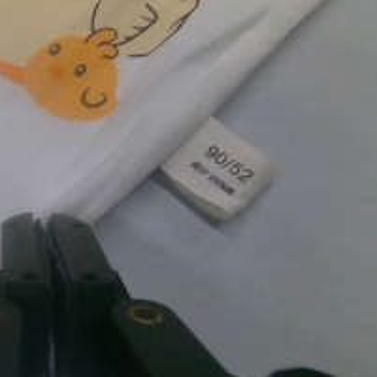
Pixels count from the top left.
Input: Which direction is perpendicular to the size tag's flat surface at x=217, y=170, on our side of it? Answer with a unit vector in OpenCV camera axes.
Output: (0.23, -0.38, -0.89)
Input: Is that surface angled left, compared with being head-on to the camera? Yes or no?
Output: no
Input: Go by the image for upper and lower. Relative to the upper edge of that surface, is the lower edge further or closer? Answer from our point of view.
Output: closer
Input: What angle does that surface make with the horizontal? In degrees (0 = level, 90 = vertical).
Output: 2 degrees
